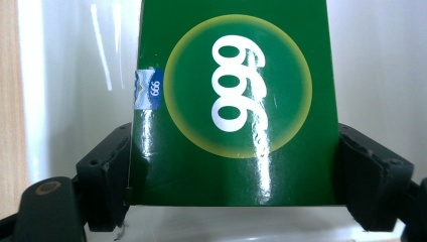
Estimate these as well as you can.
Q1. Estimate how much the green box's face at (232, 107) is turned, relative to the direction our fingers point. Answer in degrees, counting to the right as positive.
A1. 0

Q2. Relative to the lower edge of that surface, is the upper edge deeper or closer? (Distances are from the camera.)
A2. Deeper.

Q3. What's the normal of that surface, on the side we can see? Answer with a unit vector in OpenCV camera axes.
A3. x=0.01, y=-0.13, z=-0.99

